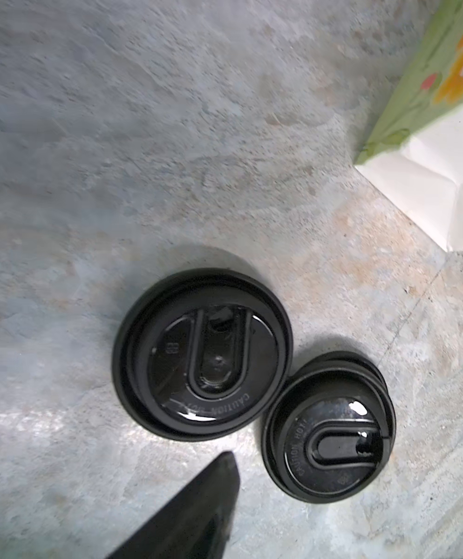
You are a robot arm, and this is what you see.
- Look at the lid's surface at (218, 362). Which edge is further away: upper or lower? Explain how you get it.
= Normal (right, down, forward): x=0.20, y=0.07, z=-0.98
Result: The lower edge.
